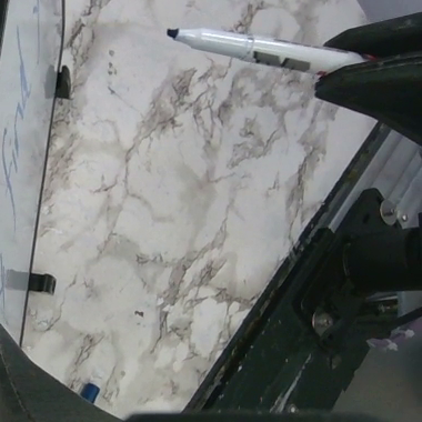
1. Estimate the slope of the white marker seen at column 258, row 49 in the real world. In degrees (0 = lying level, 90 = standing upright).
21 deg
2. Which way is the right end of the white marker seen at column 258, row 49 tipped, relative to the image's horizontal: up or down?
Down
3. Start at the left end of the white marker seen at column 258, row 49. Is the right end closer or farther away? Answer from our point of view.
Farther away
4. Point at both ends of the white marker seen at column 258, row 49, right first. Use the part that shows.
column 365, row 69 and column 166, row 32
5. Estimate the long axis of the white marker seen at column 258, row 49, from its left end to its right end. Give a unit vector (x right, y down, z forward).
x=0.88, y=0.21, z=0.42
